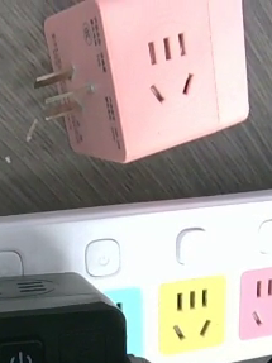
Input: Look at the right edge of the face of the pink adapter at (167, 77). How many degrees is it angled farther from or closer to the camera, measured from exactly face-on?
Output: farther by 32 deg
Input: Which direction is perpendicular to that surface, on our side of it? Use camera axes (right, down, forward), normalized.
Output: (0.49, 0.13, -0.86)
